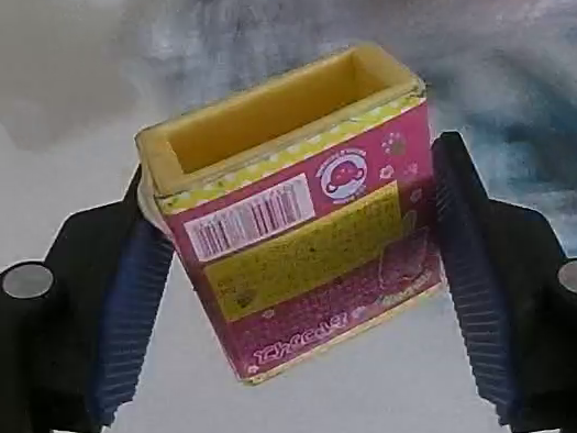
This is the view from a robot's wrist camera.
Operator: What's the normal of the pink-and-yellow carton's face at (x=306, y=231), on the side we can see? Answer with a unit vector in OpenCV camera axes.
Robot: [0.38, 0.56, -0.74]
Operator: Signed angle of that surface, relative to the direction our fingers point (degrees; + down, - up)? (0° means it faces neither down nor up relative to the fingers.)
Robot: 2
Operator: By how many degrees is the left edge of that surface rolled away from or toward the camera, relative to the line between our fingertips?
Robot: 22 degrees toward
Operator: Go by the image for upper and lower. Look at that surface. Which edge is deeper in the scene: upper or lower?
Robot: lower
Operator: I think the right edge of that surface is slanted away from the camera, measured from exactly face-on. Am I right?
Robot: yes
